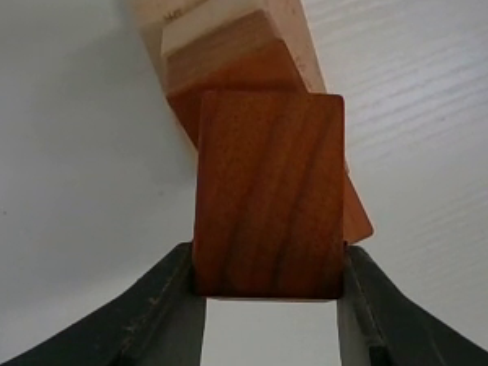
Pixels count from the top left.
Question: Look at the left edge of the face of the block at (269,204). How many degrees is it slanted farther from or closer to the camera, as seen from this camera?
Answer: farther by 4°

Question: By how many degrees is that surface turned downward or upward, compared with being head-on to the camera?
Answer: up by 7°

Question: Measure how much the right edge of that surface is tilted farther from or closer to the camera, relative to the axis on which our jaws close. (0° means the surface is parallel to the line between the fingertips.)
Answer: closer by 1°

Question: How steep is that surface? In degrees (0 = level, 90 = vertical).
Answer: 39°

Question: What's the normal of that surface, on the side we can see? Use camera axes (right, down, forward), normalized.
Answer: x=-0.11, y=-0.16, z=-0.98

